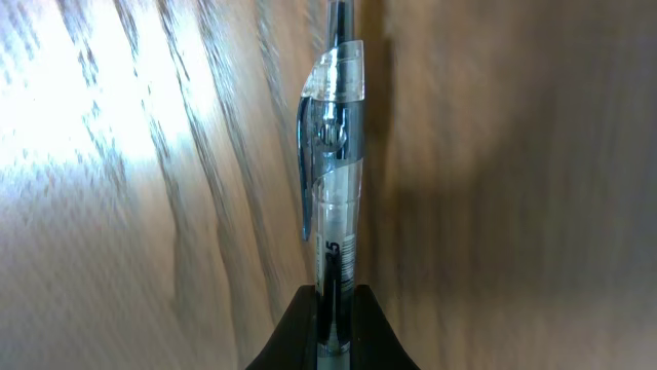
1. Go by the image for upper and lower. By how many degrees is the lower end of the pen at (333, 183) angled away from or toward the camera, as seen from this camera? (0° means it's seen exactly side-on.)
Away from the camera by 14 degrees
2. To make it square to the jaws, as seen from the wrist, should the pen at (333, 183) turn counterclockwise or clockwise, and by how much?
0 degrees
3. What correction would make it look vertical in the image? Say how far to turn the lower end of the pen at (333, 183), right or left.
0 degrees
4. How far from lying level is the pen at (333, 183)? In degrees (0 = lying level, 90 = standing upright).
12 degrees
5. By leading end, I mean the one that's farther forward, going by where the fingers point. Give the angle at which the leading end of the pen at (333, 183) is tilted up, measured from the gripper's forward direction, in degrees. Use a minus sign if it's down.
75
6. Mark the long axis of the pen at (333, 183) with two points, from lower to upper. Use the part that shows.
(332, 366) and (334, 0)
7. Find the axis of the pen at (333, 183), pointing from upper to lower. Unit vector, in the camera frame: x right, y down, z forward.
x=0.00, y=0.98, z=0.19
